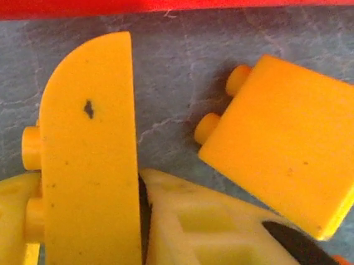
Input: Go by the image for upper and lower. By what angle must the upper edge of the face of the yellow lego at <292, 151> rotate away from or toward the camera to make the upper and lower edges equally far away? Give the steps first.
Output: Normal (right, down, forward): [-0.35, -0.15, -0.92]
Result: Turn it toward the camera by 6 degrees.
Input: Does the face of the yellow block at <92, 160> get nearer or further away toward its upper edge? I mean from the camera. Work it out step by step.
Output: Normal (right, down, forward): [0.25, 0.14, -0.96]
Result: Nearer.
